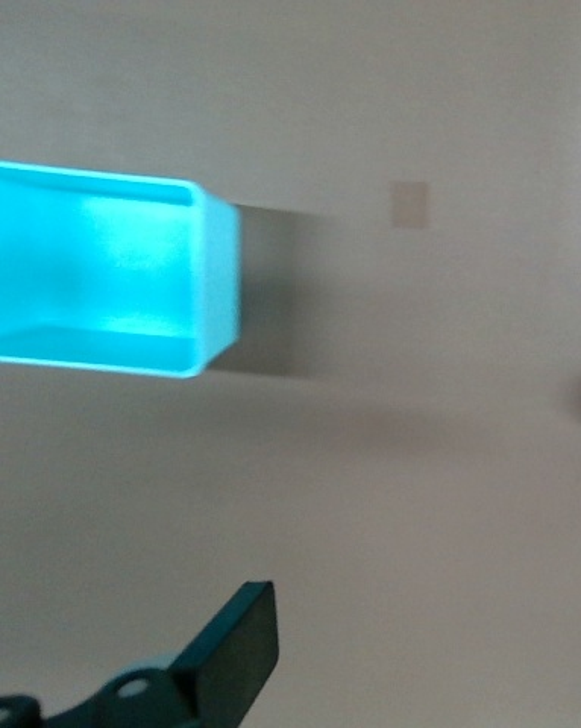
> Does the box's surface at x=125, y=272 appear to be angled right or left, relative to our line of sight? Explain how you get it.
Normal (right, down, forward): [-0.27, 0.21, -0.94]
Result: Left.
